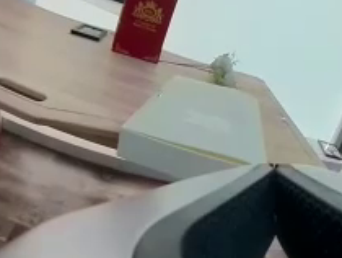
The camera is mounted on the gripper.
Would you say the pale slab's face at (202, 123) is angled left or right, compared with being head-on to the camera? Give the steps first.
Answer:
Normal (right, down, forward): (0.18, -0.85, -0.50)
Result: right
